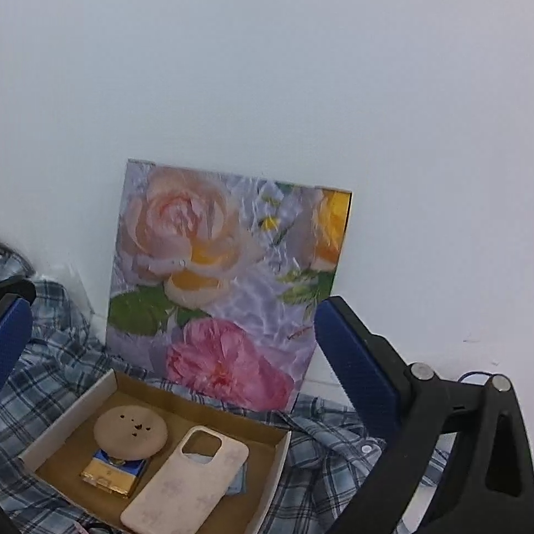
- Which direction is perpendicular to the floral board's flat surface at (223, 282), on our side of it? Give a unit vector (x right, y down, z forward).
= x=-0.22, y=0.17, z=-0.96
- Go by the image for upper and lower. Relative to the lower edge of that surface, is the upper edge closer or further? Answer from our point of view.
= Closer
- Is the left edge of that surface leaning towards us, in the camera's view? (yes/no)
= No
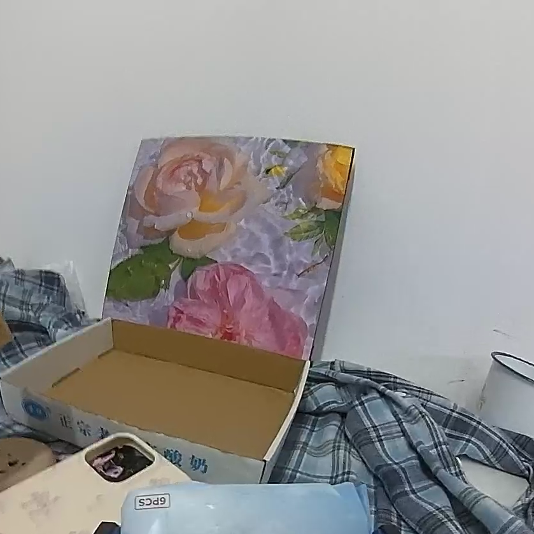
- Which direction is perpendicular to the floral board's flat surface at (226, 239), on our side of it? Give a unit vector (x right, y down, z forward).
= x=-0.25, y=-0.16, z=-0.96
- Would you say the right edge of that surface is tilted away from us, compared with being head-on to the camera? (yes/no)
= No
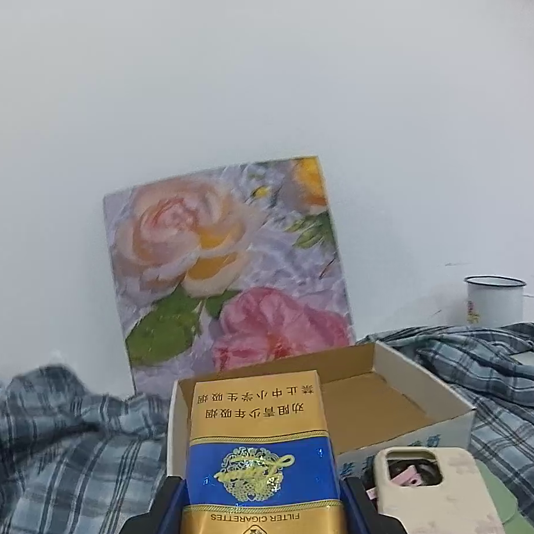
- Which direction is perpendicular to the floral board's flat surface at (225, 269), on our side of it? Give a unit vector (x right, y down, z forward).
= x=0.10, y=-0.18, z=-0.98
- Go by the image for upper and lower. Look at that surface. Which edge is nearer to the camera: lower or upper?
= Lower
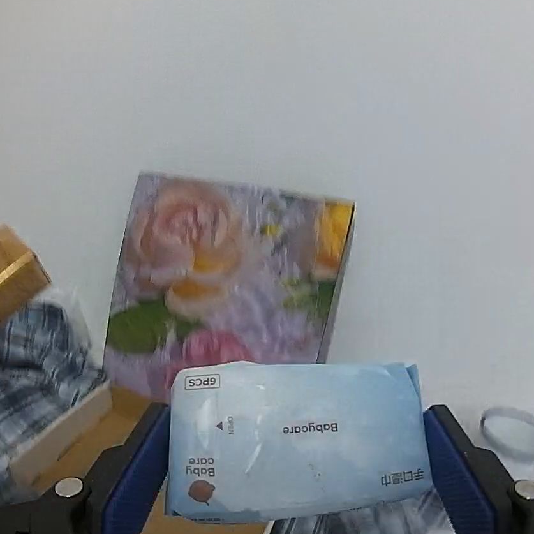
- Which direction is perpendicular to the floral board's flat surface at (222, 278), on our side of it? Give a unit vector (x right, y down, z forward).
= x=-0.29, y=-0.05, z=-0.96
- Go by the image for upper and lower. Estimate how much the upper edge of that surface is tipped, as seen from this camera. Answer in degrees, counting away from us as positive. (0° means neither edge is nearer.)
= 1
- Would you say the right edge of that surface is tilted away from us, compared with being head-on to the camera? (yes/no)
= No
